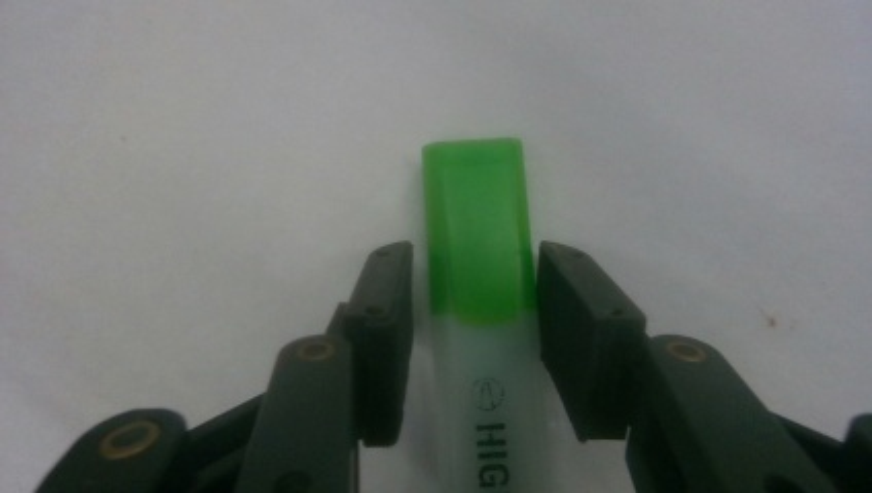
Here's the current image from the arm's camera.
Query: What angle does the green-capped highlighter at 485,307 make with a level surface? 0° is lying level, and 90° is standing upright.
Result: 2 deg
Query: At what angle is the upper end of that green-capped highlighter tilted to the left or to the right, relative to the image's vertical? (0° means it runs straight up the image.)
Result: 3 deg left
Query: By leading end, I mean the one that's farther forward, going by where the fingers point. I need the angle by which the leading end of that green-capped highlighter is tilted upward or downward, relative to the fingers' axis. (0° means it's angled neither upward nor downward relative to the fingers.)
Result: 66 deg up
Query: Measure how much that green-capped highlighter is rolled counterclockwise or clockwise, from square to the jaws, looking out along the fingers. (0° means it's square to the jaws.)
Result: 3 deg CCW
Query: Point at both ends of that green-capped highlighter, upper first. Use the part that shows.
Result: 475,140 and 495,492
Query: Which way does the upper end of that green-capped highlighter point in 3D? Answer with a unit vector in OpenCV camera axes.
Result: (-0.04, -0.99, 0.13)
